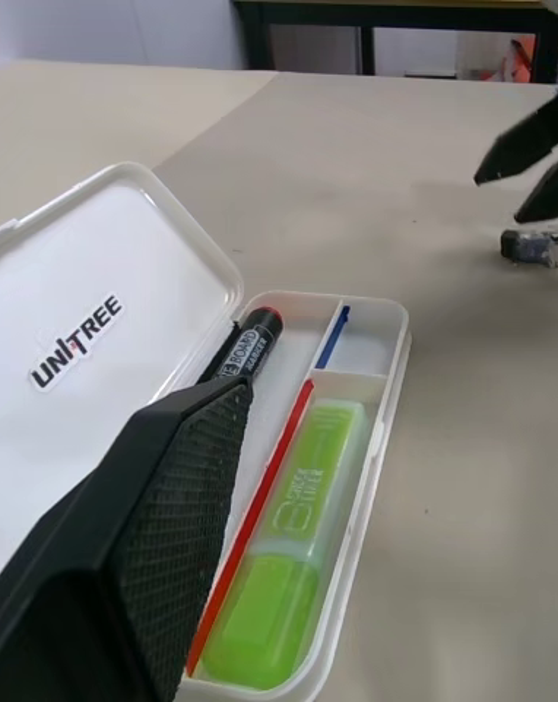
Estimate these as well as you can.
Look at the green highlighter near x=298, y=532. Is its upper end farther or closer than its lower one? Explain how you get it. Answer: Ends: upper x=346, y=398; lower x=243, y=687
Axis, lower to upper (right, down, forward): [0.32, -0.61, 0.72]
Result: farther
